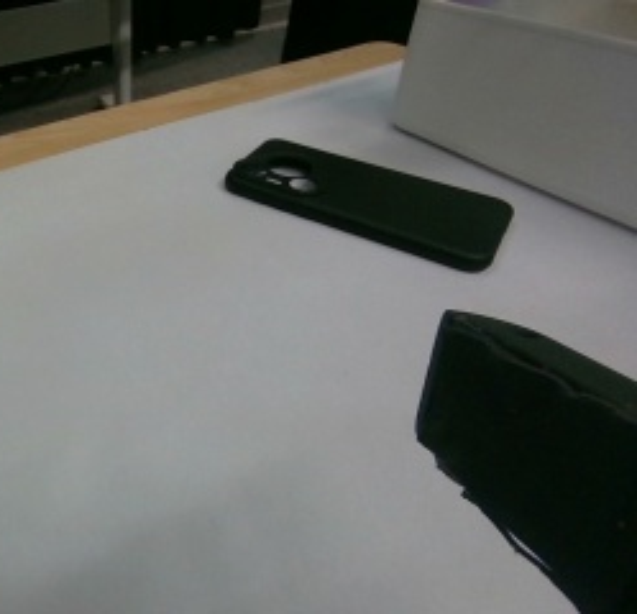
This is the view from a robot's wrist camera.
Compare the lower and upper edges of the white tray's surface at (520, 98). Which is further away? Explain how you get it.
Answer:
Normal (right, down, forward): (-0.69, 0.38, -0.61)
Result: lower
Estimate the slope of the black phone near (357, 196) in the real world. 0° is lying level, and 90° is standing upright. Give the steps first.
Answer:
Ends: right (501, 244); left (233, 155)
Axis, left to right (right, down, forward): (0.89, 0.42, -0.17)
Up: (0.22, -0.74, -0.63)
Result: 0°
